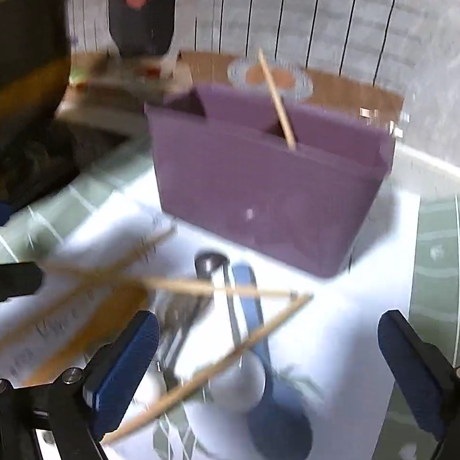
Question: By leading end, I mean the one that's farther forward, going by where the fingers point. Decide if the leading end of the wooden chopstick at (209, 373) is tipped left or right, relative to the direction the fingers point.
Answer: Right

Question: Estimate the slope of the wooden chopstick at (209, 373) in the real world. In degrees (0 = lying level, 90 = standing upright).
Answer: 1°

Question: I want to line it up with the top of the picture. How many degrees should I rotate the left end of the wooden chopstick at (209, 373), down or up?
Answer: Turn it up by 36°

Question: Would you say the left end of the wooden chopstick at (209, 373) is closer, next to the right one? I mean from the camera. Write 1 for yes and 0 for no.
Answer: 1

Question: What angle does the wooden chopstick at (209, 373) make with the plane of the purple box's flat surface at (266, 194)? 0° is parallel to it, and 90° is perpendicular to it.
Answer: 68°

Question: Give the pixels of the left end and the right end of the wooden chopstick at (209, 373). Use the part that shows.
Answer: (104, 443) and (310, 293)

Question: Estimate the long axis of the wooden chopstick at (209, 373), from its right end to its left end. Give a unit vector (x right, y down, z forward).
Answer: [-0.78, 0.44, -0.44]

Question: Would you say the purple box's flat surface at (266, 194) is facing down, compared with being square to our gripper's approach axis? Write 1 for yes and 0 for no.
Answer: 1

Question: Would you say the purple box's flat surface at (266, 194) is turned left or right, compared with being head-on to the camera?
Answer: Left

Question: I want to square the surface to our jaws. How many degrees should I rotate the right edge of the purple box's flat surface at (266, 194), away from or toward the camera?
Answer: Turn it away from the camera by 23°

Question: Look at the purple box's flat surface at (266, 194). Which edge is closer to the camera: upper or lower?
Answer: Upper

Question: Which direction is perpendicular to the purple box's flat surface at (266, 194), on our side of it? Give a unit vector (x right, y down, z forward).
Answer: [-0.49, 0.59, -0.65]

